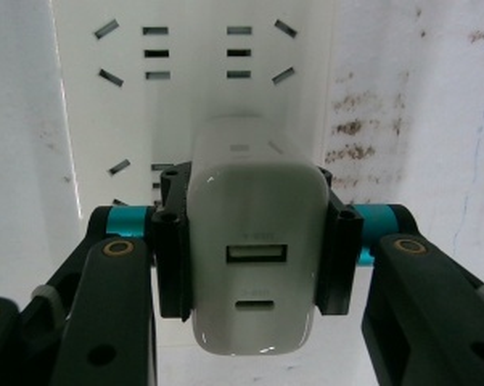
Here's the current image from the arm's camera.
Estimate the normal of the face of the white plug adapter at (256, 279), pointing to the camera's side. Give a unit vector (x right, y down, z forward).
[0.13, 0.35, -0.93]

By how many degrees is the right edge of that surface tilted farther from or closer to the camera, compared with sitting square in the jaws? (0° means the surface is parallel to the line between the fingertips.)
farther by 2°

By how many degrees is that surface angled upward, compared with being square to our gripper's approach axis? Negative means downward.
-3

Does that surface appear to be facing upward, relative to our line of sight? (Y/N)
N

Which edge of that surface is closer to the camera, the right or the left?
left

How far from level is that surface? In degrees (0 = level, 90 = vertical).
3°

